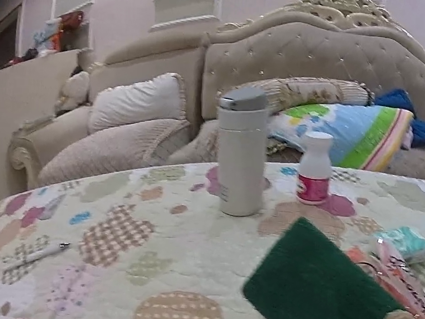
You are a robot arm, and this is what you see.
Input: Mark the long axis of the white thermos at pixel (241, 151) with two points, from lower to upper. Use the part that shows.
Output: (241, 216) and (243, 86)
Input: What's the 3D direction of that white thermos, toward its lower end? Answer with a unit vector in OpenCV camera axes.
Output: [0.07, 0.93, 0.37]
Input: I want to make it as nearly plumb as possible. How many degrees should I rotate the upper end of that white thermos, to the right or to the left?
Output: Turn it to the left by 1°
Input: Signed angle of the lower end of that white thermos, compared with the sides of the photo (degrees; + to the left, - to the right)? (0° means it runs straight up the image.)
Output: 1
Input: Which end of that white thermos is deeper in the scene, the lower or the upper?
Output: The lower end
